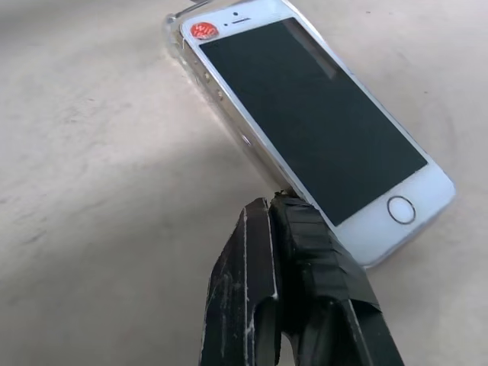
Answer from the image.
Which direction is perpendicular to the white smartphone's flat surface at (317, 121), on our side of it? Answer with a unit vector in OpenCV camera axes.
(0.13, -0.37, -0.92)
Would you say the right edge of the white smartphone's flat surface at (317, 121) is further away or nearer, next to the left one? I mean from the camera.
further away
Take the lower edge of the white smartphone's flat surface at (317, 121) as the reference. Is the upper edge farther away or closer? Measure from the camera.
farther away
